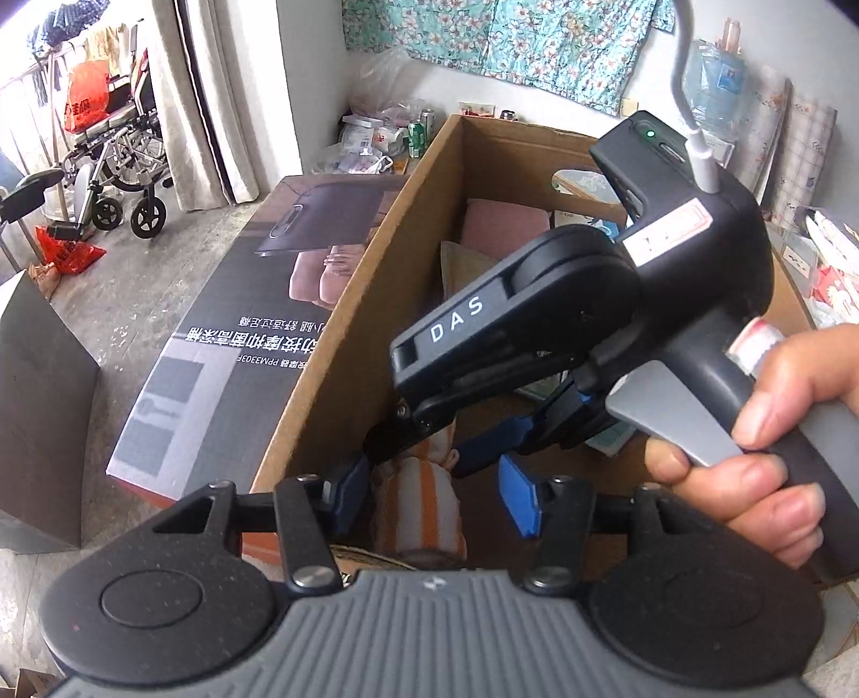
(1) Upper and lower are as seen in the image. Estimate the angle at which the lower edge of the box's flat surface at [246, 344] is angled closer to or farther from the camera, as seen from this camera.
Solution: closer to the camera by 42 degrees
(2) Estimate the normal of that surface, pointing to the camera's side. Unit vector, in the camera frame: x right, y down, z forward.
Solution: [0.02, -0.62, -0.78]
